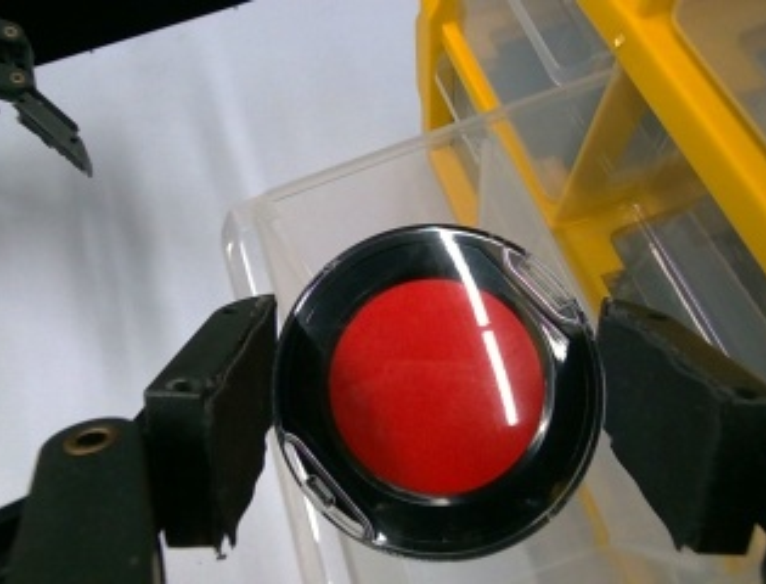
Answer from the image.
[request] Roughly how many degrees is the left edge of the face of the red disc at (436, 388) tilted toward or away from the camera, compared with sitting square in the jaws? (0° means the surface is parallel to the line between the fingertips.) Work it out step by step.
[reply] Normal (right, down, forward): (-0.06, -0.18, -0.98)
Line between the fingertips: (1.00, 0.01, 0.01)
Result: 4° away from the camera
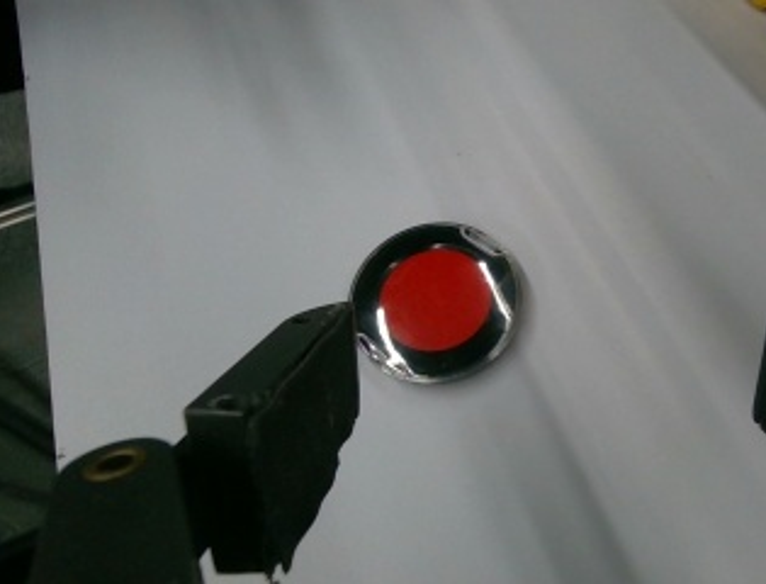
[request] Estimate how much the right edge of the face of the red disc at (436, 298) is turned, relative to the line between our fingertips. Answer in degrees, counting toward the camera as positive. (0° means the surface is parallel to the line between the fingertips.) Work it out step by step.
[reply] Normal (right, down, forward): (-0.27, -0.45, -0.85)
Line between the fingertips: (0.98, 0.01, -0.22)
Result: 5
